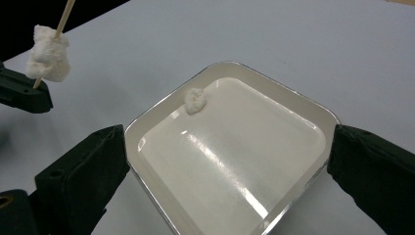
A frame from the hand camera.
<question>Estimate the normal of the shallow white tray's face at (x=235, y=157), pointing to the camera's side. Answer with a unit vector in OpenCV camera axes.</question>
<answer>x=-0.20, y=-0.61, z=-0.77</answer>
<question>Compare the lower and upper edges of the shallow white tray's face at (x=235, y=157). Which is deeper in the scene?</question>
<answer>Upper</answer>
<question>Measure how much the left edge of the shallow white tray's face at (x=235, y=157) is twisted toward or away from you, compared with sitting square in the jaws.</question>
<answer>12 degrees away</answer>
